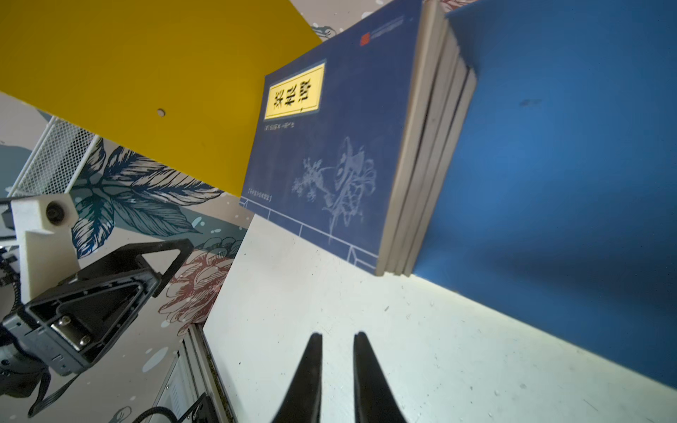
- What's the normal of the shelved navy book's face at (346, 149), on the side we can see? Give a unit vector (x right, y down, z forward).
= [-0.73, -0.09, -0.67]
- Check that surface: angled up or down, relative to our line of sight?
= up
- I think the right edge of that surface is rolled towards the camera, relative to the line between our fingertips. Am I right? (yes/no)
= yes
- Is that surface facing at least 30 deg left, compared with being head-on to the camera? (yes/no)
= yes
